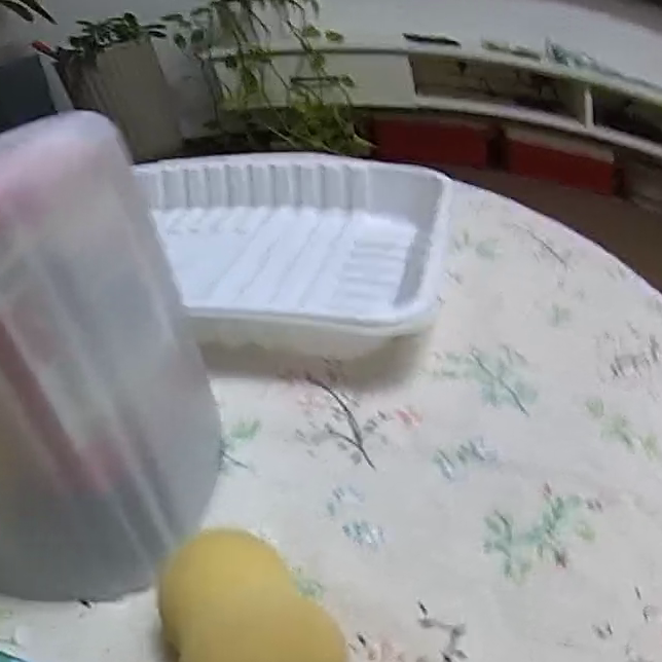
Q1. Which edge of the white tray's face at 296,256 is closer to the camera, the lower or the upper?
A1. Lower

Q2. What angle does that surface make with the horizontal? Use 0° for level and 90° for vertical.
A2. 0 deg

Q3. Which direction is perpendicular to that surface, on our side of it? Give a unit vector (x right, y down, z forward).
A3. (-0.06, -0.84, -0.54)

